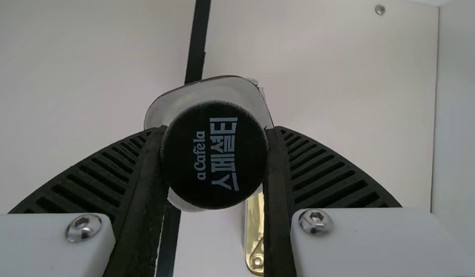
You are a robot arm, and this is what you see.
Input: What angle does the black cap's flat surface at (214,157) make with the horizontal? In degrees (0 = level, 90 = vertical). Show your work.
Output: Normal (right, down, forward): [0.02, 0.21, -0.98]
Up: [0.11, -0.04, -0.99]
Result: 15 deg
